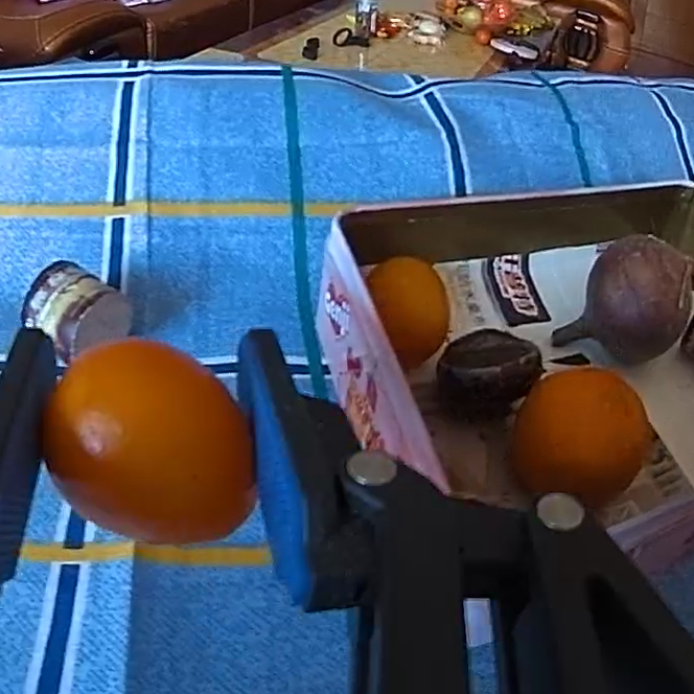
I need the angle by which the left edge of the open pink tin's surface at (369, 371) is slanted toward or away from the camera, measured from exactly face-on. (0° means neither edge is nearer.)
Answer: away by 71°
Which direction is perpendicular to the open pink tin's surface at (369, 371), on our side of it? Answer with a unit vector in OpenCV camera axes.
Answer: x=-0.95, y=0.06, z=-0.30
